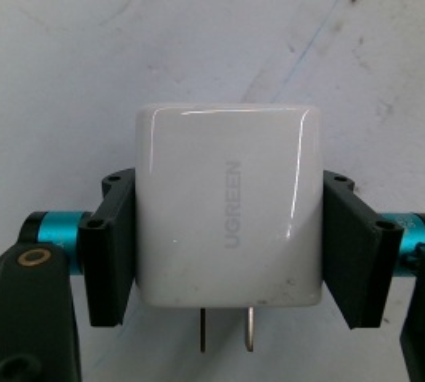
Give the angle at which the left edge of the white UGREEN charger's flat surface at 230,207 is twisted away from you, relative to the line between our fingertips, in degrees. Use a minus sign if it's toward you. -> 0
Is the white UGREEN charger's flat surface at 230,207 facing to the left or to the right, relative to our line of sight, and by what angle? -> 6° to the right
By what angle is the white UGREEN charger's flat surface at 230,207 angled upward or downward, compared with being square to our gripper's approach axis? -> 17° upward
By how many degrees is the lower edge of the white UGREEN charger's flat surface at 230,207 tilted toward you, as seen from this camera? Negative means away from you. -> -4
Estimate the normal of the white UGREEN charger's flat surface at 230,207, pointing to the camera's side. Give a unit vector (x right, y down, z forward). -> [0.06, 0.03, -1.00]
